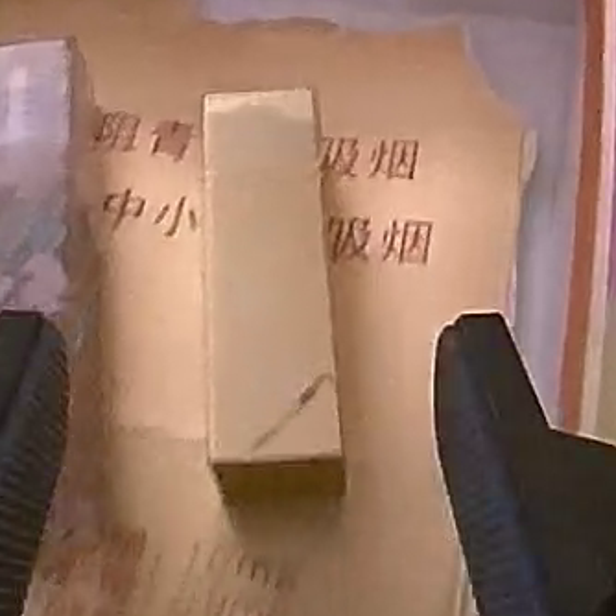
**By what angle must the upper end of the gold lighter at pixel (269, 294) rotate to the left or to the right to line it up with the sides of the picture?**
turn it right by 3 deg

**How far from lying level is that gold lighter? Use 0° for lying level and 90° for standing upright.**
0 deg

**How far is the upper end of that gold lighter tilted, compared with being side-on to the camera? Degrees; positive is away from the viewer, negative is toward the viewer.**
27

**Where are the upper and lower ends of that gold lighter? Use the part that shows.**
(259, 90) and (278, 496)

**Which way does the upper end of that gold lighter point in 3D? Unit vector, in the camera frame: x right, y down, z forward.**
x=-0.06, y=-0.90, z=0.43

